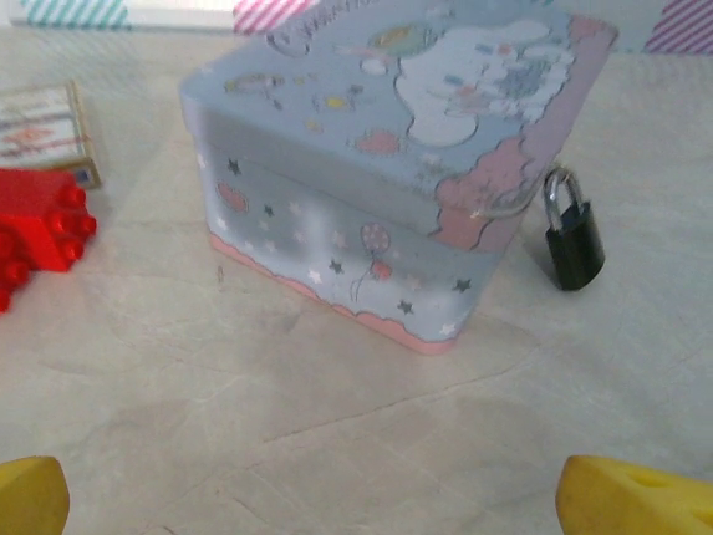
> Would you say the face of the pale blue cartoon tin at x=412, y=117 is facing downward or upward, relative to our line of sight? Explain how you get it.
Normal (right, down, forward): (0.11, -0.68, -0.72)
Result: Up
